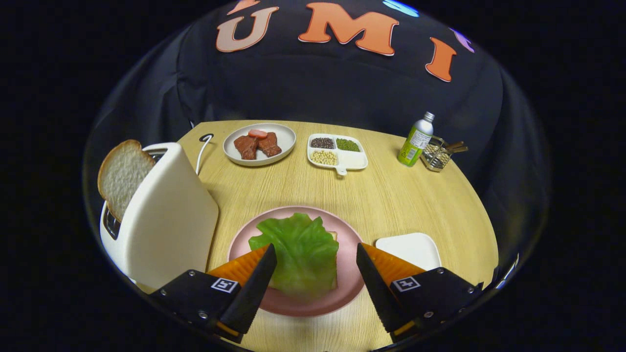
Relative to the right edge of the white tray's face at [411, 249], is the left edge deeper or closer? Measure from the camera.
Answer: closer
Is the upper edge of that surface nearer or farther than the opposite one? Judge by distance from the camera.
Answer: farther
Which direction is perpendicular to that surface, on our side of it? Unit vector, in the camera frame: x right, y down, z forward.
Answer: [0.10, -0.69, -0.71]
